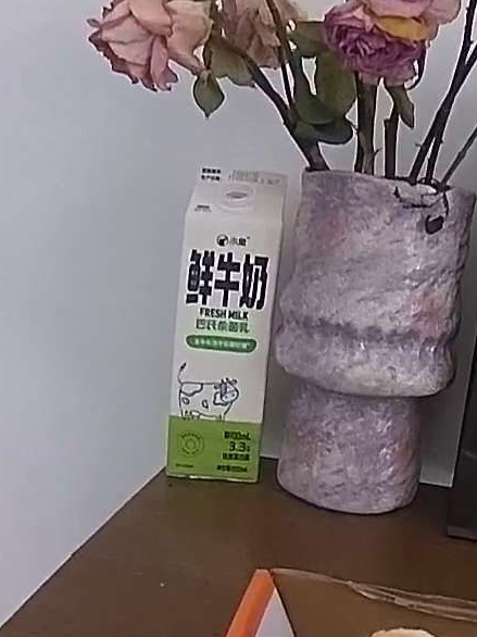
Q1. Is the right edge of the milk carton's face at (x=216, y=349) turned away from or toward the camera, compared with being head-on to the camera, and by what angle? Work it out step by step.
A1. Normal (right, down, forward): [-0.06, 0.16, -0.99]
Result: toward the camera by 5 degrees

